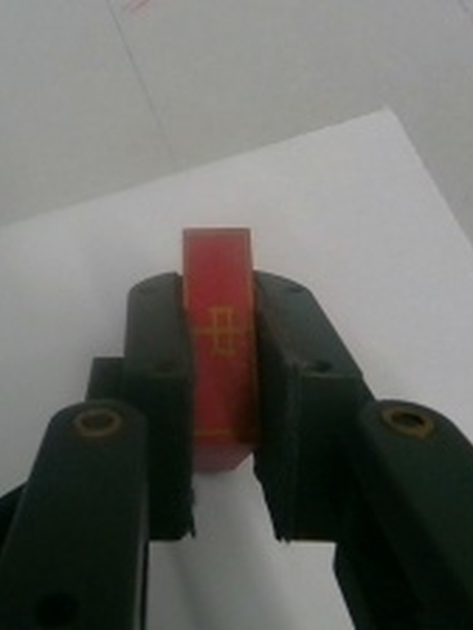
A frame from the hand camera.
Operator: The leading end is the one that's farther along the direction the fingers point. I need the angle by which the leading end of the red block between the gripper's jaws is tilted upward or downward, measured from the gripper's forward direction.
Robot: 49 degrees upward
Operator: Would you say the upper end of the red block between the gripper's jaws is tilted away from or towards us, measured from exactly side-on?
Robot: away from us
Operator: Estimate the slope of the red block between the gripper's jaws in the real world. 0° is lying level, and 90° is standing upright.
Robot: 1 degree
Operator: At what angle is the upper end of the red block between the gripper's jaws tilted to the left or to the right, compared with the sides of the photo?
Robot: 4 degrees to the left
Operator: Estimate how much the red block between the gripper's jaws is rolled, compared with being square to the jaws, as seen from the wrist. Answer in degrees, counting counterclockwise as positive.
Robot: 3
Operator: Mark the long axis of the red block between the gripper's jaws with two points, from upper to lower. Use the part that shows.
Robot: 212,227 and 231,470
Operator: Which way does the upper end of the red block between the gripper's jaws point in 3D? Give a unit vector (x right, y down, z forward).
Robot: [-0.08, -0.93, 0.35]
